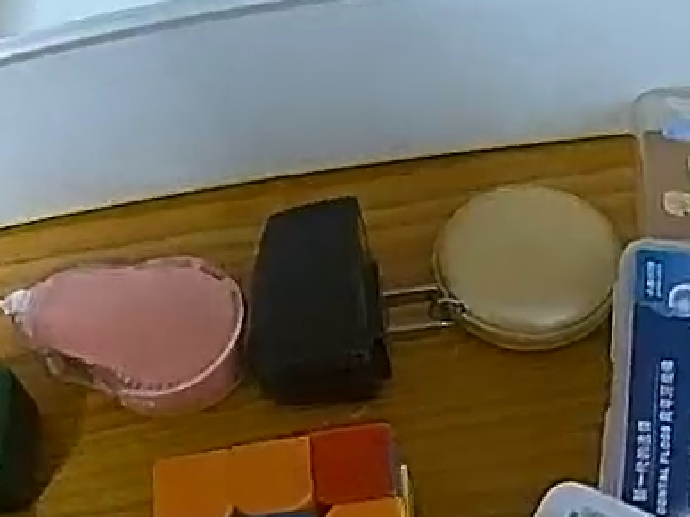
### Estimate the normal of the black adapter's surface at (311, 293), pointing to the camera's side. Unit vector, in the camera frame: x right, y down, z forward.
(-0.21, -0.61, -0.76)

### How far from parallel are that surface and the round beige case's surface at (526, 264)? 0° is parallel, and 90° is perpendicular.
7°.

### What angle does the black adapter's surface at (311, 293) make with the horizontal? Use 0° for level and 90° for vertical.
6°.

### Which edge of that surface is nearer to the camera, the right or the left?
Right.

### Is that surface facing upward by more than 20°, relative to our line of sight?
Yes.

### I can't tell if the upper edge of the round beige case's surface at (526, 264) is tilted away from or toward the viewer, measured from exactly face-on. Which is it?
Away.

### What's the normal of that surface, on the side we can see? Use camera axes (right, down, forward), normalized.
(-0.12, -0.58, -0.81)

